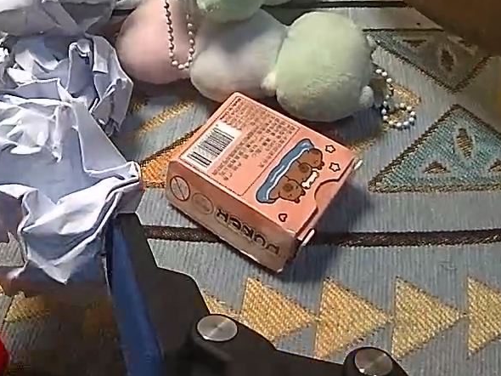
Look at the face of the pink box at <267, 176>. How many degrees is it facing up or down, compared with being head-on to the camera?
Up by 36 degrees.
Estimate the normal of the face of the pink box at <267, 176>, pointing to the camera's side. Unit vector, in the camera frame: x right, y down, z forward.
(-0.01, -0.57, -0.82)
